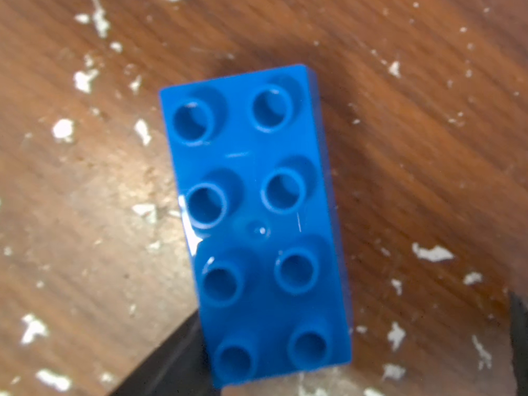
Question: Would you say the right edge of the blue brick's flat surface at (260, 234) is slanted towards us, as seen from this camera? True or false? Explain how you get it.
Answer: Normal (right, down, forward): x=-0.20, y=0.23, z=-0.95
Result: true

